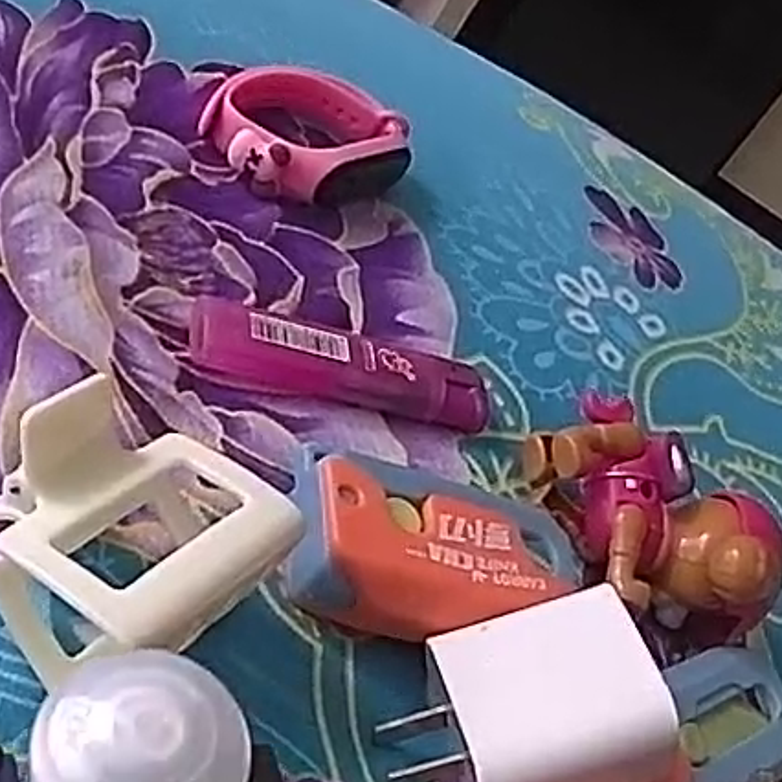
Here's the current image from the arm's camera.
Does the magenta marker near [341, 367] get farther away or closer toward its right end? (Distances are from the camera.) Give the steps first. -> Ends: right [494, 403]; left [188, 333]
Axis, left to right (right, down, forward): (0.87, 0.19, 0.46)
Result: farther away
